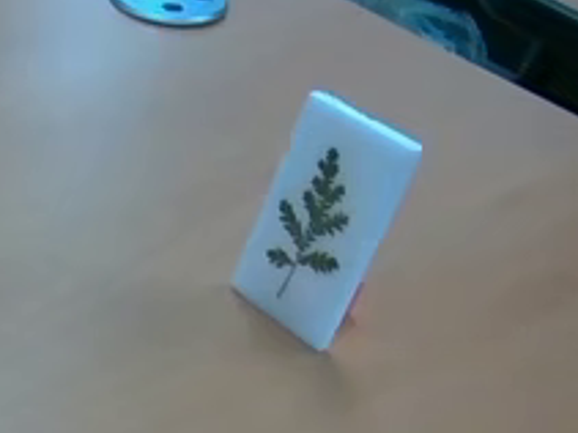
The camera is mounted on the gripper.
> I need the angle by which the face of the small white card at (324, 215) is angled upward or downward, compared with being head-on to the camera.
13° downward
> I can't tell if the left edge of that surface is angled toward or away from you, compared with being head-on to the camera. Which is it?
Away from me
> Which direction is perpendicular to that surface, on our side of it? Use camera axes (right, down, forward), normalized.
(-0.56, 0.20, -0.81)
